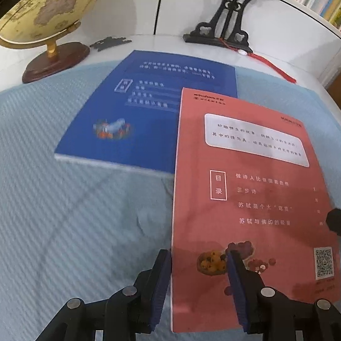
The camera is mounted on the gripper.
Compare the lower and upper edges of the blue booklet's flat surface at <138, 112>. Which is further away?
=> Upper
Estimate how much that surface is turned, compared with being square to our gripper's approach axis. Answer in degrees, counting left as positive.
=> -16
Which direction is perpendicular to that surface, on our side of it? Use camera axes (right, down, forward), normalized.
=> [0.10, -0.52, -0.85]
